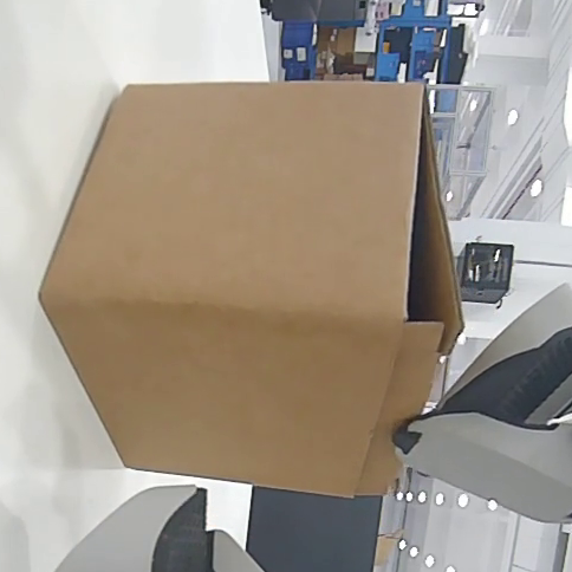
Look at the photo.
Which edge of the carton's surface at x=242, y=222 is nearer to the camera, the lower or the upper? Lower
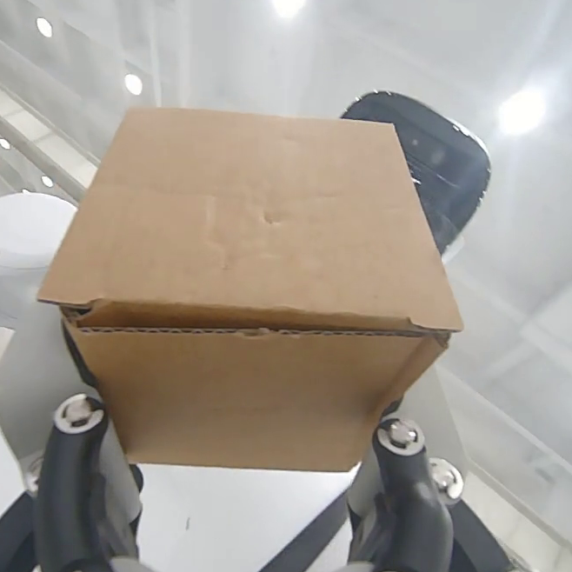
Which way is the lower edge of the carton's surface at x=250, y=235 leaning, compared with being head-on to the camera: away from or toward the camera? Toward
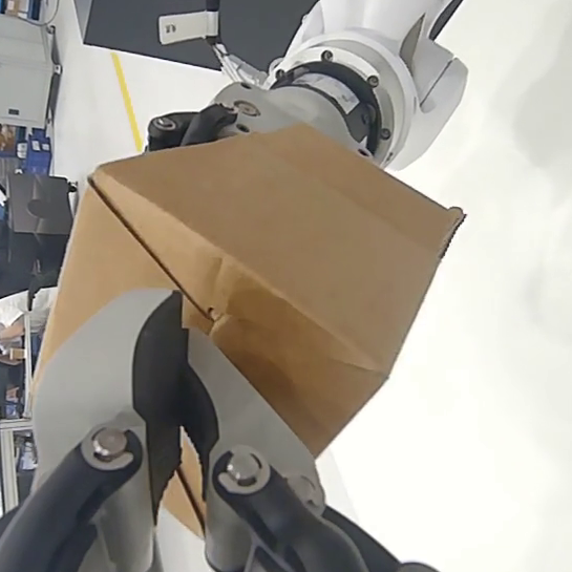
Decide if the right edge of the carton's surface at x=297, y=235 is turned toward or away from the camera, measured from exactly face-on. Away
